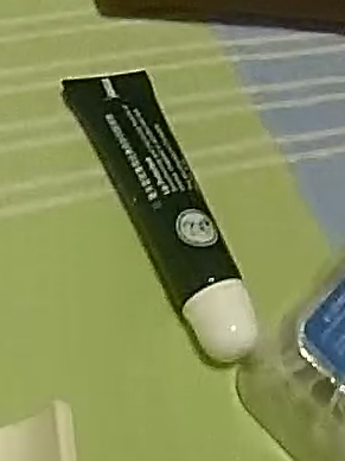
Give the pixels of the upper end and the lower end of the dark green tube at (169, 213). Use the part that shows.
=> (97, 63) and (237, 365)
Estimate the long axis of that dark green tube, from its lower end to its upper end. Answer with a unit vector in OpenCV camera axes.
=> (-0.37, -0.81, 0.45)
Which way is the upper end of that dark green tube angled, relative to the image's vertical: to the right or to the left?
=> left
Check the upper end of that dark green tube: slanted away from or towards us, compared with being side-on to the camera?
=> away
